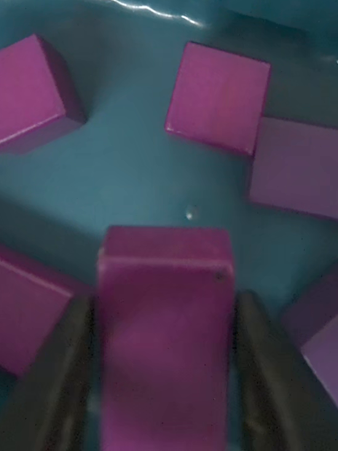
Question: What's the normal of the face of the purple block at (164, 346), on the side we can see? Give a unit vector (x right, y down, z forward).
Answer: (-0.03, 0.43, -0.90)

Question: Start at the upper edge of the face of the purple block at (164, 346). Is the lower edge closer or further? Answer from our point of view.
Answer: further

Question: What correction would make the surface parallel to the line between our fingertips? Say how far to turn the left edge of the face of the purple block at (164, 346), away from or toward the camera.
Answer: turn it 2 deg toward the camera

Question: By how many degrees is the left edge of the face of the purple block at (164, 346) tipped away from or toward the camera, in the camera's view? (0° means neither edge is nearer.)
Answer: 3 deg away

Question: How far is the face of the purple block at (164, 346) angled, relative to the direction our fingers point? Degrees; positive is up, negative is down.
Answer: 19

